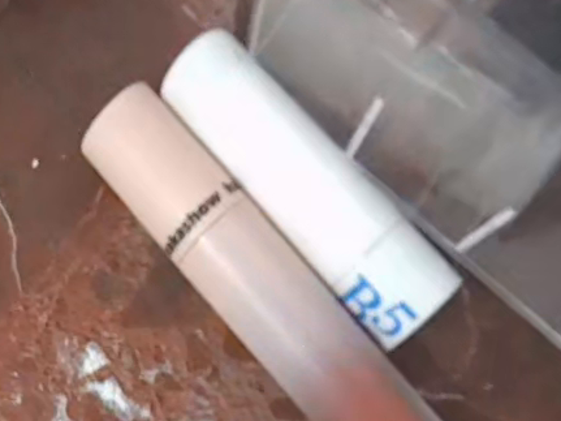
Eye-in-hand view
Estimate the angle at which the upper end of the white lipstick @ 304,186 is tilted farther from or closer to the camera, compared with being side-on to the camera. 7° farther
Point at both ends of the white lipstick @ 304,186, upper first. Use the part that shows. 181,52 and 428,321
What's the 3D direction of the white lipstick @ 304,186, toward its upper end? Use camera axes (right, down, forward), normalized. [-0.69, -0.71, 0.12]
